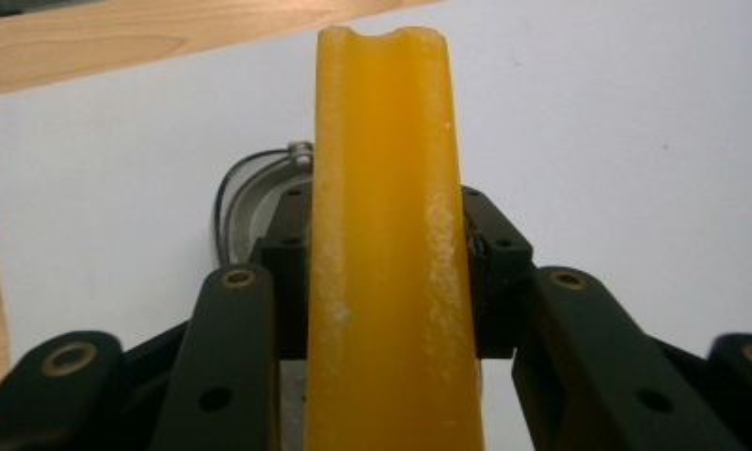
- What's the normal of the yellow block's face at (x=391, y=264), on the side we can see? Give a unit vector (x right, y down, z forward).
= [0.07, -0.29, -0.95]
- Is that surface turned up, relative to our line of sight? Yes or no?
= Yes
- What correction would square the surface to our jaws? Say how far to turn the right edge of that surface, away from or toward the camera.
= Turn it 1 degree toward the camera
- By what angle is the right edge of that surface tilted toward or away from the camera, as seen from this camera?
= 6 degrees away
